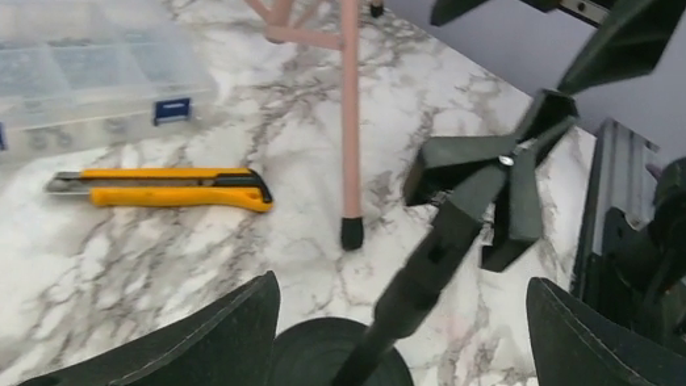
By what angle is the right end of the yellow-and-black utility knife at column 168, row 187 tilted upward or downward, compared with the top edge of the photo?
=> down by 1 degree
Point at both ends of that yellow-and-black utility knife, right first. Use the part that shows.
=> column 273, row 190 and column 45, row 185
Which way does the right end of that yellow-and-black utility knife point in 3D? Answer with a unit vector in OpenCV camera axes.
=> [0.94, 0.02, 0.35]
